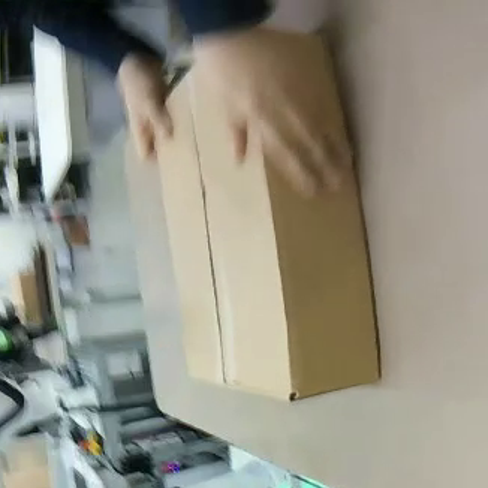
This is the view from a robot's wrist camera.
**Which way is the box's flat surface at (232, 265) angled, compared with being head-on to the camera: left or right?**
left

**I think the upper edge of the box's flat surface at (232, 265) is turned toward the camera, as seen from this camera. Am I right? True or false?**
true

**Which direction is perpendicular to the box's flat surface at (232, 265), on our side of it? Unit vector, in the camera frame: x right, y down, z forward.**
x=-0.87, y=0.08, z=-0.48

